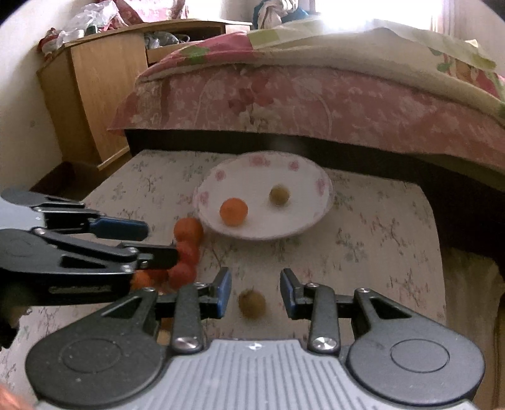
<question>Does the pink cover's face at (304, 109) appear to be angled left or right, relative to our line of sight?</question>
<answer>left</answer>
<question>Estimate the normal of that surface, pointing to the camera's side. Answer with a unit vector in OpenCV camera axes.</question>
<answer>x=-0.40, y=0.32, z=-0.86</answer>
